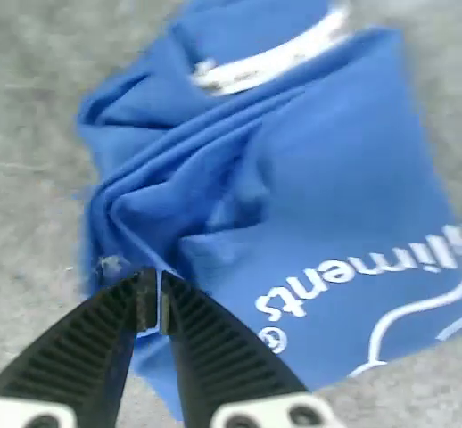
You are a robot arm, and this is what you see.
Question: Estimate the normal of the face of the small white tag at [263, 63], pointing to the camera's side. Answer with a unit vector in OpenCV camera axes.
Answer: x=0.02, y=0.19, z=-0.98

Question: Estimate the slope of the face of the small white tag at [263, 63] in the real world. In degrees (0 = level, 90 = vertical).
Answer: 18 degrees

